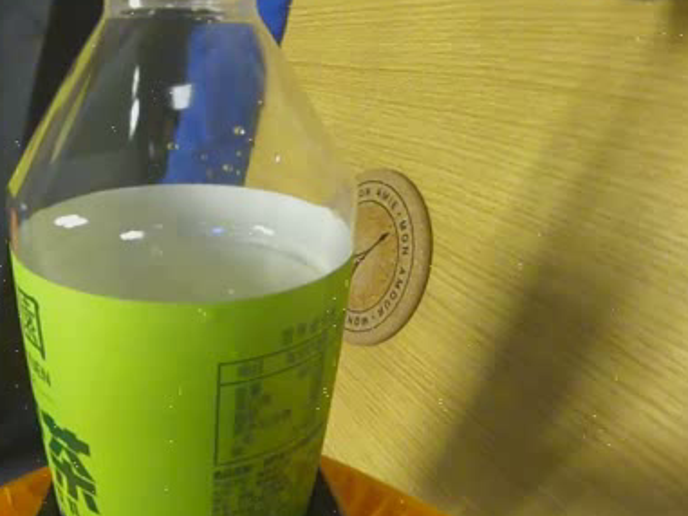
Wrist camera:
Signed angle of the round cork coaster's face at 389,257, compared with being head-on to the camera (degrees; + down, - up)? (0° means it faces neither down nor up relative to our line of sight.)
-7

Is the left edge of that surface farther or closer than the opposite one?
Farther.

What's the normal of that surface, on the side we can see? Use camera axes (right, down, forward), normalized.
x=-0.83, y=-0.07, z=-0.55

